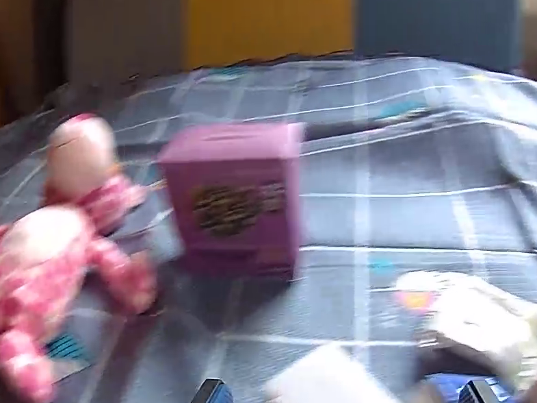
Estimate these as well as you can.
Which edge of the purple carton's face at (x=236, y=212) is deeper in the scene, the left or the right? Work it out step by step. Normal (right, down, forward): (-0.16, 0.56, -0.81)
Result: left
